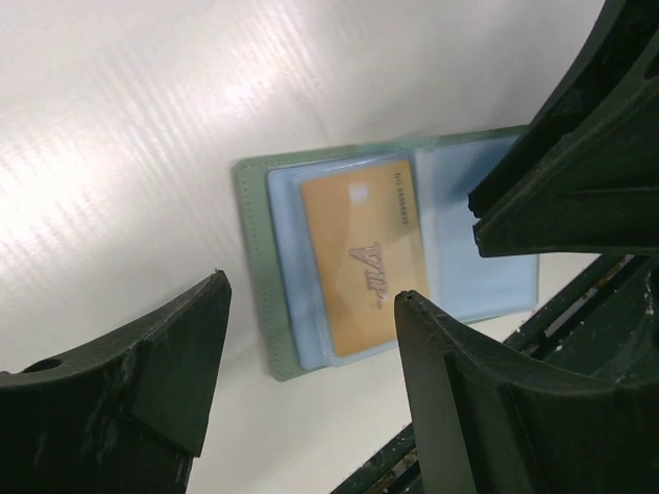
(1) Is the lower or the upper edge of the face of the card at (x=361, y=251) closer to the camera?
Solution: upper
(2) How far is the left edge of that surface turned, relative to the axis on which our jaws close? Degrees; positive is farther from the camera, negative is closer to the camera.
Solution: -20
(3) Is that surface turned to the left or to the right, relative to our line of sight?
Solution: right
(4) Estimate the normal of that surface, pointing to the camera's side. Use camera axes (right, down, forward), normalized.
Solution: [0.34, 0.12, -0.93]
